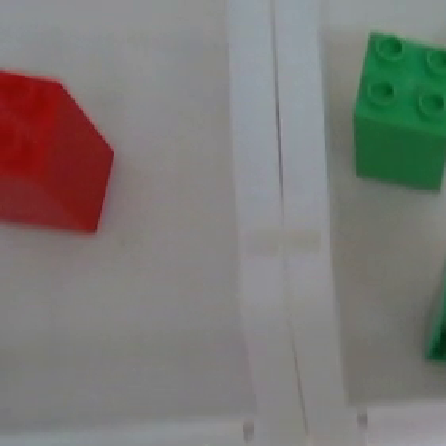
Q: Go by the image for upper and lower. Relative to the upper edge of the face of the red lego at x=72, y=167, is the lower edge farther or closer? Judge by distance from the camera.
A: Farther.
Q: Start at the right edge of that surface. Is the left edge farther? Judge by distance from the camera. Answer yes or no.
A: No.
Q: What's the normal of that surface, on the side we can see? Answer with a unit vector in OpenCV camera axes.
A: (0.94, 0.13, -0.31)
